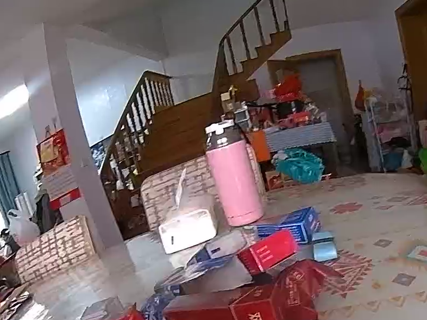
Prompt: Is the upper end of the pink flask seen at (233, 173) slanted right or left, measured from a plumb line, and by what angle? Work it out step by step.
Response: Ends: upper (219, 122); lower (249, 225)
Axis, lower to upper (right, down, forward): x=-0.31, y=-0.95, z=0.00
Up: x=-0.30, y=-0.95, z=-0.05
Result: left by 1°

